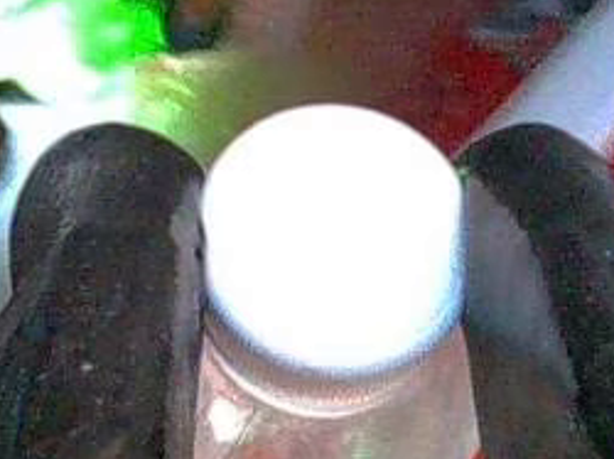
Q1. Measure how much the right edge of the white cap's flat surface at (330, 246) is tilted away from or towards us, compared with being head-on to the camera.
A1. 4 deg away from us

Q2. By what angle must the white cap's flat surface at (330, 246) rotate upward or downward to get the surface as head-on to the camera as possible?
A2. turn it 26 deg downward

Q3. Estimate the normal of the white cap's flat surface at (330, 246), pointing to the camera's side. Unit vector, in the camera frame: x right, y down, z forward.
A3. [0.04, -0.45, -0.89]

